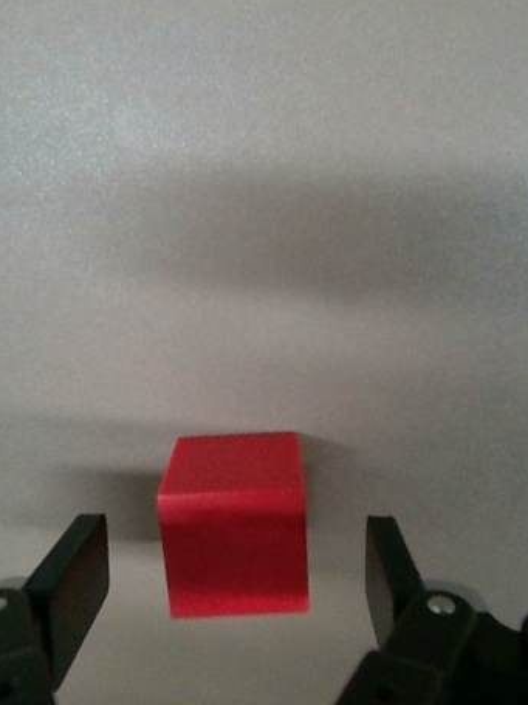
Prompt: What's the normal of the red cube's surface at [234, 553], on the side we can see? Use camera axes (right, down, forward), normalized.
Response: x=-0.03, y=0.19, z=-0.98

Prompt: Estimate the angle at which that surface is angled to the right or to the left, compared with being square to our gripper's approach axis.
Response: 1° to the left

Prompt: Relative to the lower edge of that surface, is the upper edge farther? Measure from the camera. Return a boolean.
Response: false

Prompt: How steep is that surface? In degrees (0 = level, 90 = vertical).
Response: 5°

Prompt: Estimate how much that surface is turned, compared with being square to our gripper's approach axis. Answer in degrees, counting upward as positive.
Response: -4

